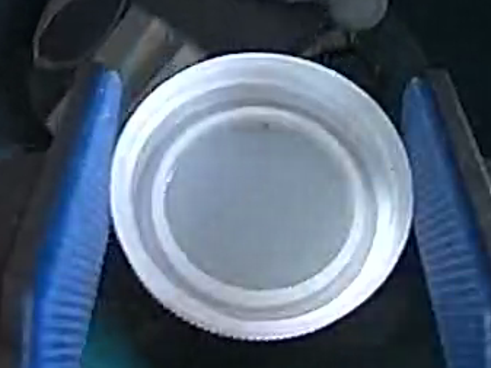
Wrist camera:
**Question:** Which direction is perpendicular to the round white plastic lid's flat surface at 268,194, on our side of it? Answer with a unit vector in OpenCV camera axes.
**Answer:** x=0.05, y=0.07, z=-1.00

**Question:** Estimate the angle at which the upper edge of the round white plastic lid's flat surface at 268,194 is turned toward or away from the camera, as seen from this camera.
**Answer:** Toward the camera by 5°

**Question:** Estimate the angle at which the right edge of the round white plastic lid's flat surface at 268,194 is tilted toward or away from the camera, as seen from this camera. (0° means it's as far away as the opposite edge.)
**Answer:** Away from the camera by 4°

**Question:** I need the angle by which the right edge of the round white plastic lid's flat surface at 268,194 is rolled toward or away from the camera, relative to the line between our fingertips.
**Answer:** Away from the camera by 3°

